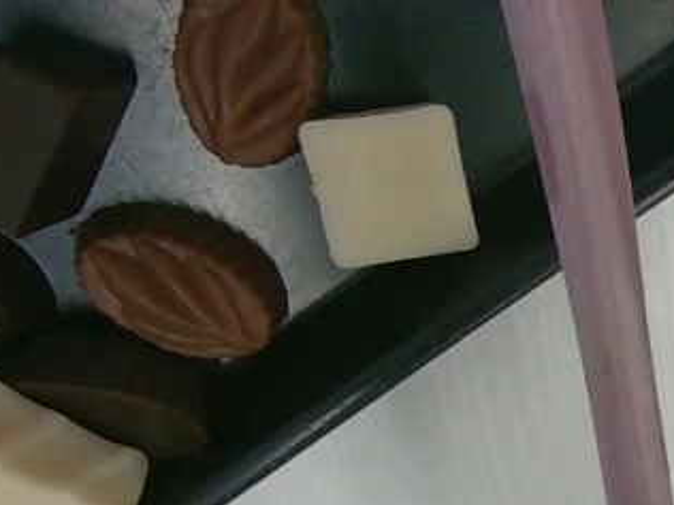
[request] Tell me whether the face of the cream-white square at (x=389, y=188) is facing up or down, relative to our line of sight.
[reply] Down.
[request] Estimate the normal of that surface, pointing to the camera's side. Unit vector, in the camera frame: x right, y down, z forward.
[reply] [-0.03, 0.27, -0.96]
